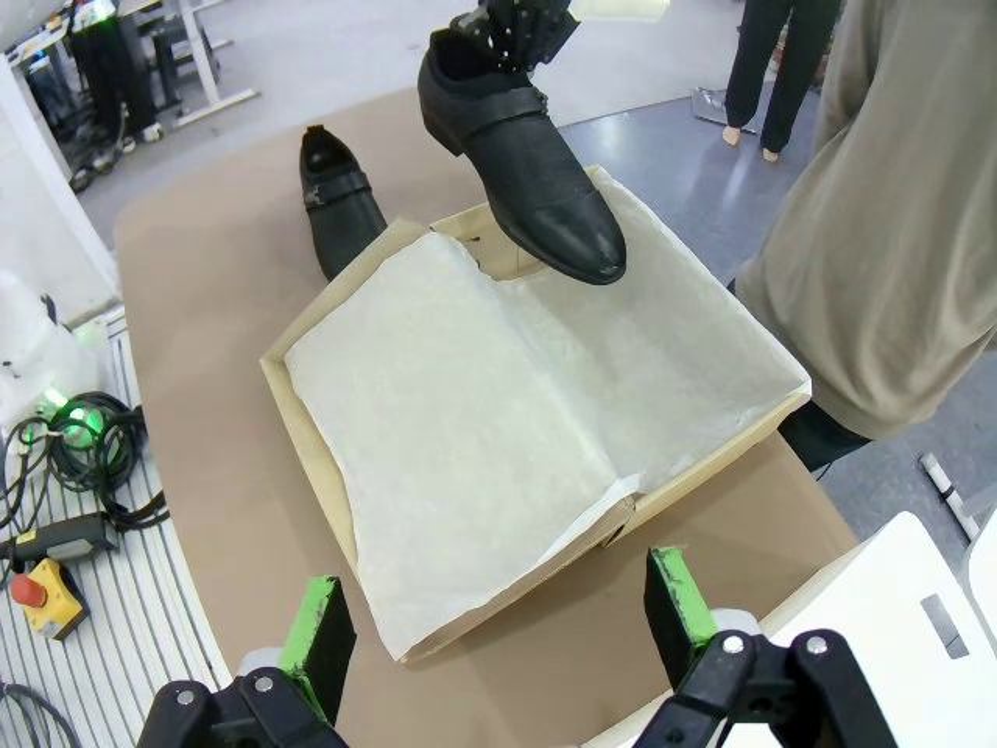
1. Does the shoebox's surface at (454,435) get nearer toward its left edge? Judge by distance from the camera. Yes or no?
no
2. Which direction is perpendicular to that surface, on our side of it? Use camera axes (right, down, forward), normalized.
[-0.48, -0.19, -0.86]
